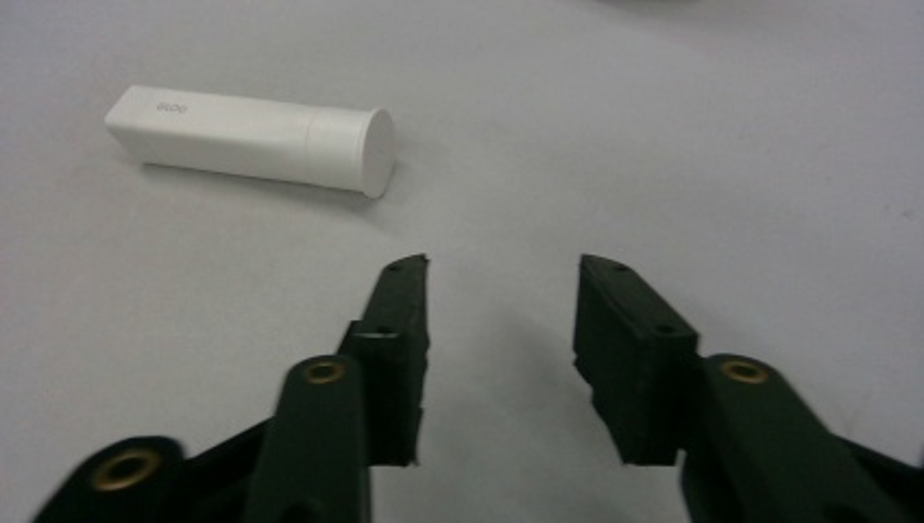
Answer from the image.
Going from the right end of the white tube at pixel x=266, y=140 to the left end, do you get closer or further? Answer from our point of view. Further.
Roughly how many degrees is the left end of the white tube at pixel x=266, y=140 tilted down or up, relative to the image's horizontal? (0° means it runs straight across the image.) Up by 8 degrees.
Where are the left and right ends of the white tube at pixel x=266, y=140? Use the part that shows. x=105, y=119 and x=396, y=157
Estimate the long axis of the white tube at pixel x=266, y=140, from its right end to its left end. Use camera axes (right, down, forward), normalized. (-0.97, -0.17, 0.16)
